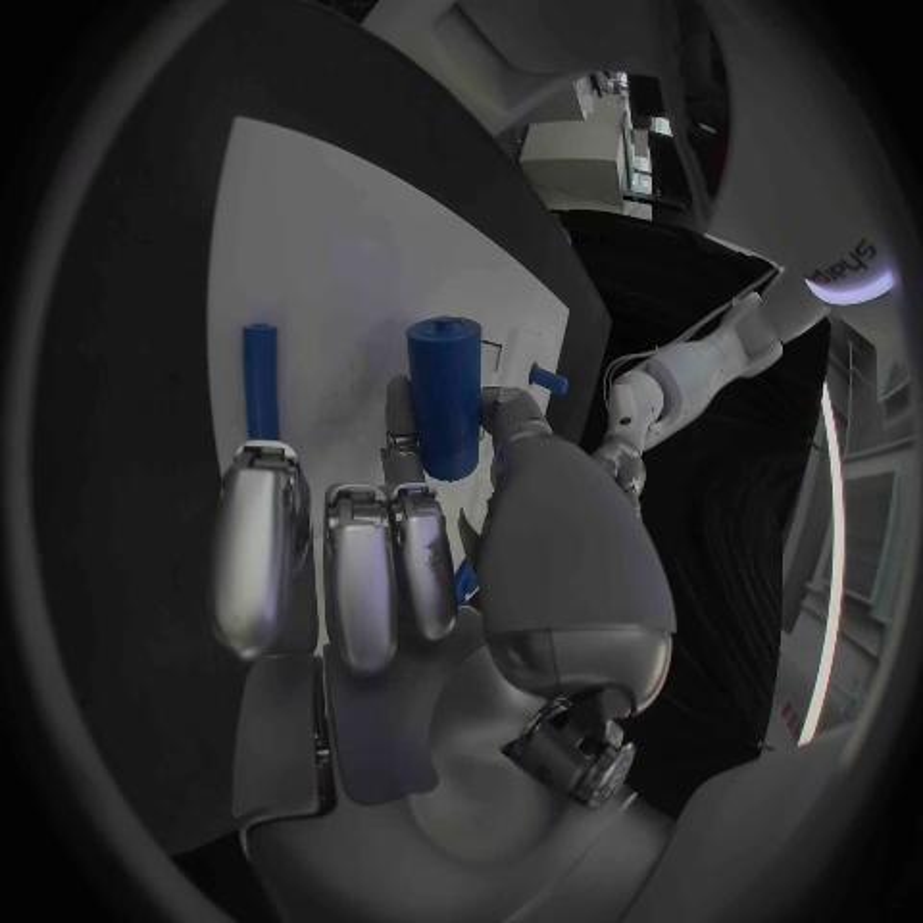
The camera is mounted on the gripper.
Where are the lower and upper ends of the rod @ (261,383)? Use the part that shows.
(264,442) and (260,323)

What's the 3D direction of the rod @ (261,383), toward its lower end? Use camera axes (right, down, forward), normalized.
(-0.20, 0.89, 0.40)

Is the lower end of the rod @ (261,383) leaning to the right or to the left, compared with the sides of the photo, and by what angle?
2 degrees to the right

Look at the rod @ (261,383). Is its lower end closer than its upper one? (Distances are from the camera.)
no

